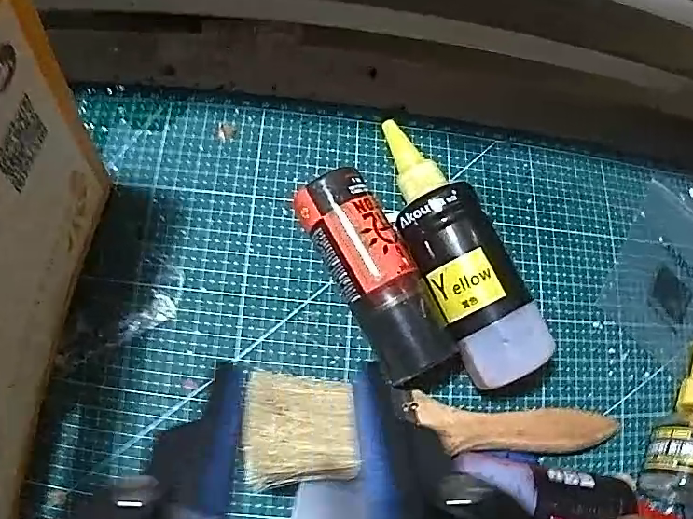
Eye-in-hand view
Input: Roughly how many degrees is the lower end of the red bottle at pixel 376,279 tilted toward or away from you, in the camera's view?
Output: toward by 2°
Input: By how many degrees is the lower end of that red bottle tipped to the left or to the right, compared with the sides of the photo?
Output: right by 28°
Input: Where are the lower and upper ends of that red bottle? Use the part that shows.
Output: 431,385 and 319,173
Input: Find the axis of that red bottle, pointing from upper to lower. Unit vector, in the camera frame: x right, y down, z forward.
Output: (0.46, 0.88, -0.09)
